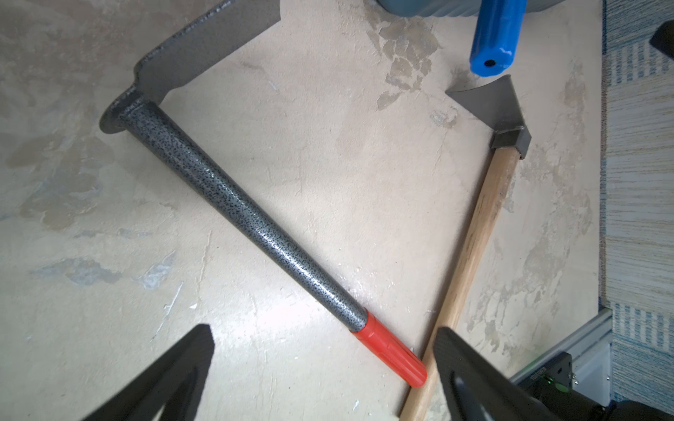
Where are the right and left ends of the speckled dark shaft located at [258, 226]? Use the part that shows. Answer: [364, 326] and [129, 105]
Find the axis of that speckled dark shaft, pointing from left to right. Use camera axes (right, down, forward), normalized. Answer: [0.63, 0.68, 0.38]
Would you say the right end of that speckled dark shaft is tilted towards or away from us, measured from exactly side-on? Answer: away
